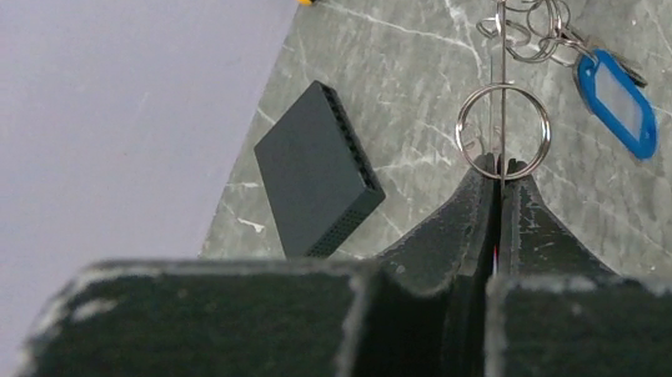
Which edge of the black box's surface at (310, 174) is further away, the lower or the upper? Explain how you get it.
Normal (right, down, forward): [-0.74, -0.27, -0.61]
Result: The upper edge

